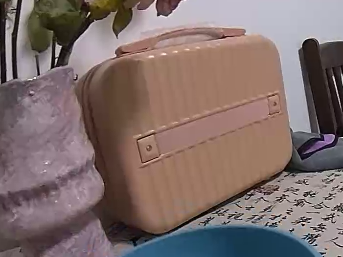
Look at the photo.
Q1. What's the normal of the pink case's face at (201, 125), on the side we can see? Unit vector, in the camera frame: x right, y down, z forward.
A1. x=0.53, y=0.01, z=-0.85

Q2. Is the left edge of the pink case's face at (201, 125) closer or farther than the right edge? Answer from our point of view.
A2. closer

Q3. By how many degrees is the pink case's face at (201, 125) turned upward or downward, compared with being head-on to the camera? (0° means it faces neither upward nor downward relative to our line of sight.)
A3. down by 1°

